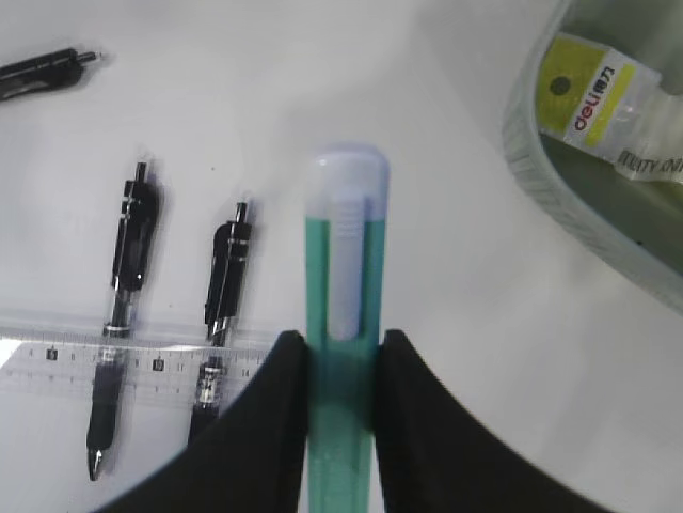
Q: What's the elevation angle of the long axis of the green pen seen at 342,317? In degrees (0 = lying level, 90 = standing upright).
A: 18 degrees.
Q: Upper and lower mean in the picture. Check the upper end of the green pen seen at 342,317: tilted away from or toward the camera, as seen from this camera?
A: Toward the camera.
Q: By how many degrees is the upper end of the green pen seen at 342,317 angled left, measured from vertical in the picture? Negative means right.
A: -1
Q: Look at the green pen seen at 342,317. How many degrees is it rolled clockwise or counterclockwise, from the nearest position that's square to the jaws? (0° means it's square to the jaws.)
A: Clockwise by 1 degree.
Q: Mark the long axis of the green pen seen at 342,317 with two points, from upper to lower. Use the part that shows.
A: 346,144 and 338,512
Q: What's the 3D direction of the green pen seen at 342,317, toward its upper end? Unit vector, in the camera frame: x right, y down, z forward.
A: [0.02, -0.93, -0.38]
